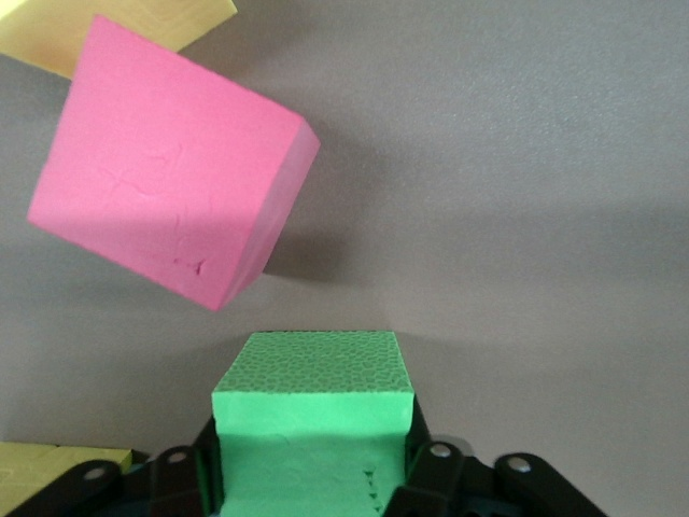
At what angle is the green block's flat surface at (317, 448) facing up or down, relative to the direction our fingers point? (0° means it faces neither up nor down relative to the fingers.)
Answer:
down by 2 degrees
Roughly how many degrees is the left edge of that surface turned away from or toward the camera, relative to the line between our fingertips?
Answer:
away from the camera by 1 degree
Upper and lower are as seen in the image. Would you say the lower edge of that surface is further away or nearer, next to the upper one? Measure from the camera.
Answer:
further away
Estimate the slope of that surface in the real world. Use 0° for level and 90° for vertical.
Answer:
1 degree
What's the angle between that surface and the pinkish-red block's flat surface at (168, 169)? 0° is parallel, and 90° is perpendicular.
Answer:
1 degree
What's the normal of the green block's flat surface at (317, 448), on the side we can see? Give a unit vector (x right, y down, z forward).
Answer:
x=-0.02, y=0.15, z=-0.99
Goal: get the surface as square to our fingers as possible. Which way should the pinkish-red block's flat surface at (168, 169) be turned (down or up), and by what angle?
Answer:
turn it up by 3 degrees
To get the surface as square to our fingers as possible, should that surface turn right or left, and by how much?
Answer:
turn it right by 2 degrees
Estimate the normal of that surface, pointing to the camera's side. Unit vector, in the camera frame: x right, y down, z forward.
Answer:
x=-0.03, y=0.16, z=-0.99
